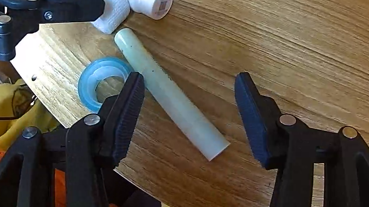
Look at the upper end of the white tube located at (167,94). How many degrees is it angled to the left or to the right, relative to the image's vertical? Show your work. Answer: Ends: upper (119,31); lower (220,153)
Result: 40° left.
